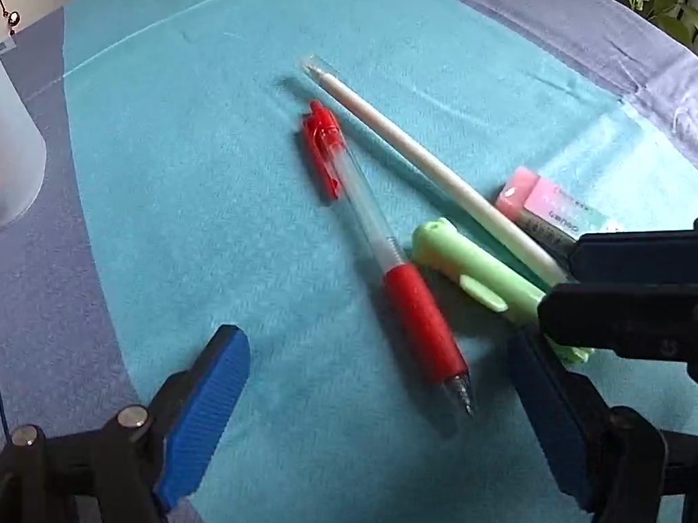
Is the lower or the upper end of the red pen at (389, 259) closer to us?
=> lower
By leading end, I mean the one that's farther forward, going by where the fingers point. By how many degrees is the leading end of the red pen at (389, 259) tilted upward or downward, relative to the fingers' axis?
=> up by 36 deg
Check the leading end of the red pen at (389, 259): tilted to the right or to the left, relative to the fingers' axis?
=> left
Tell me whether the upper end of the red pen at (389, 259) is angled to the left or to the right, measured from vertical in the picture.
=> left
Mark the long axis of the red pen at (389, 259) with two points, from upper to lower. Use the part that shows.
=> (306, 104) and (474, 413)
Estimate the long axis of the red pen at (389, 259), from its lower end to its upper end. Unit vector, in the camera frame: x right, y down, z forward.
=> (-0.36, -0.77, 0.53)
